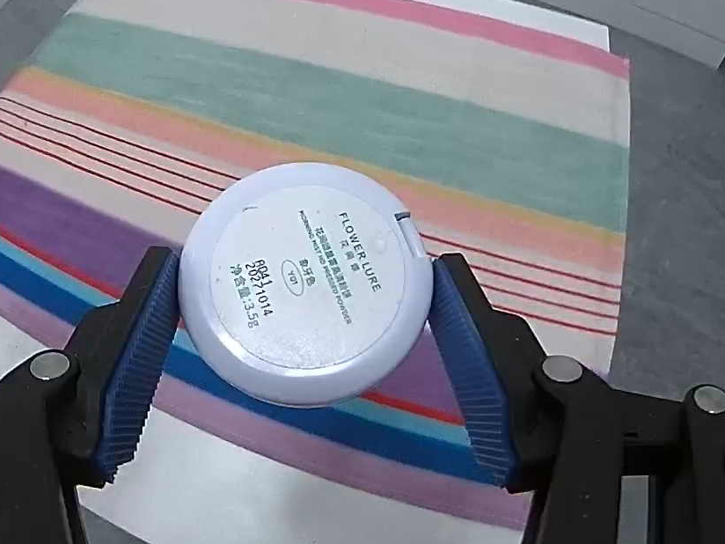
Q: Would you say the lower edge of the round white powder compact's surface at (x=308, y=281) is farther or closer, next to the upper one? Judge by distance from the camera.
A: Closer
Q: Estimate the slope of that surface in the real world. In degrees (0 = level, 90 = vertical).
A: 7°
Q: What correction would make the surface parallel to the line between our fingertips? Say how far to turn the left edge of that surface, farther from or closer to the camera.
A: Turn it farther from the camera by 1°
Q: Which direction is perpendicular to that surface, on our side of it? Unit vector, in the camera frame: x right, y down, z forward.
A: (0.12, -0.29, -0.95)
